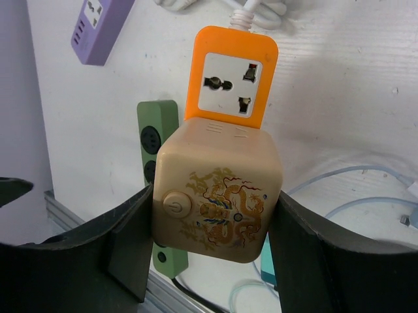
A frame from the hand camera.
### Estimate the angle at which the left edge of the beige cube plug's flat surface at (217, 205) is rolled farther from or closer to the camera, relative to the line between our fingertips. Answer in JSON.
{"direction": "farther", "degrees": 4}

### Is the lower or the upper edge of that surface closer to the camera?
Upper.

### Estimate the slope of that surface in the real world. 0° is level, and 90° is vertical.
32 deg.

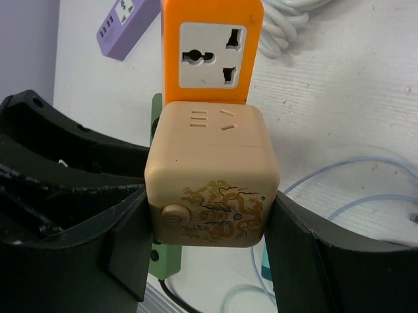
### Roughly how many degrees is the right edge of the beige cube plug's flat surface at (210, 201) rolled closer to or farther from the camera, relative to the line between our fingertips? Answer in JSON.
{"direction": "closer", "degrees": 1}

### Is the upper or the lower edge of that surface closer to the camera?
Upper.

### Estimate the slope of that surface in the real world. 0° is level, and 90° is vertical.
44 deg.

